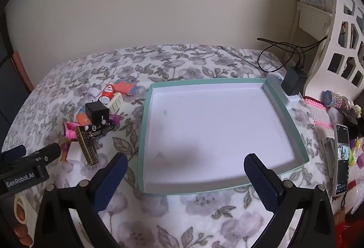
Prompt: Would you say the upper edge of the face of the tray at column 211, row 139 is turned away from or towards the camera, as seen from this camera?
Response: Away.

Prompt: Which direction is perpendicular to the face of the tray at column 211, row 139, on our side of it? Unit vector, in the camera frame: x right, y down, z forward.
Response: (-0.06, -0.57, -0.82)

